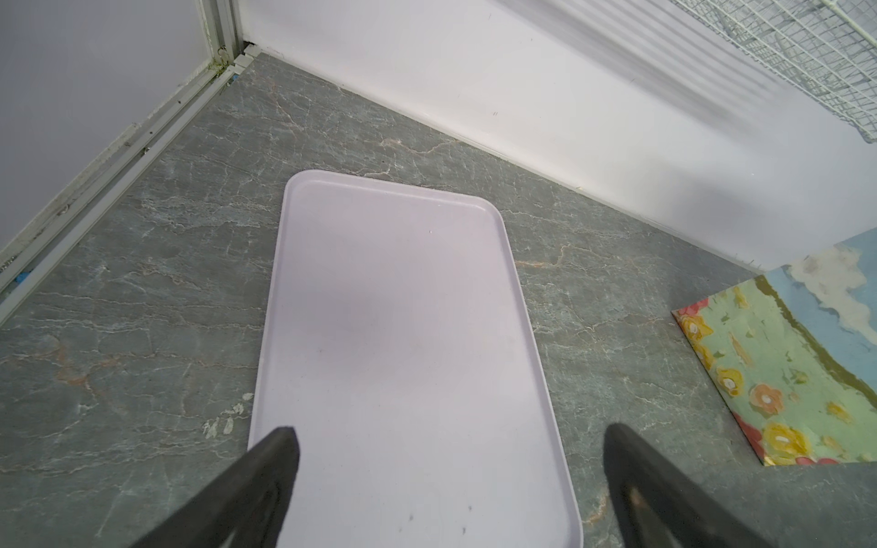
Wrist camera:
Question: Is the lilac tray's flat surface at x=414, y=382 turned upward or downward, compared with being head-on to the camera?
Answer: Up

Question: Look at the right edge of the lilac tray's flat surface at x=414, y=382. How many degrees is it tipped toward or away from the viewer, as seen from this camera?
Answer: Away by 16°

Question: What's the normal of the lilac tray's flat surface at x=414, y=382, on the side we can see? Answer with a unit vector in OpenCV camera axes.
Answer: [0.33, -0.48, -0.81]

